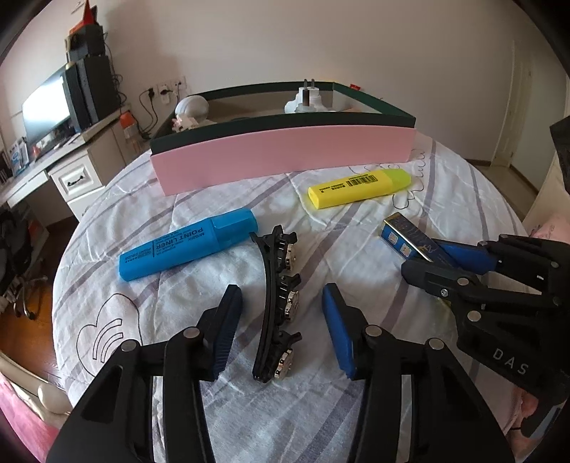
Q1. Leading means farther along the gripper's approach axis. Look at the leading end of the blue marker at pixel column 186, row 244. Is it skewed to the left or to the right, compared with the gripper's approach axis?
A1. right

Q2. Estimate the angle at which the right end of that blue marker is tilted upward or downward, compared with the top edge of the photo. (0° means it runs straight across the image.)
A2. 21 degrees up

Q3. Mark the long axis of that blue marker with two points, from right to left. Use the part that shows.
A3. column 255, row 219 and column 118, row 271

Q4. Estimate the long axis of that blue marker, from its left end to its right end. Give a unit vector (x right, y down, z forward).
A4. x=0.90, y=-0.34, z=0.29

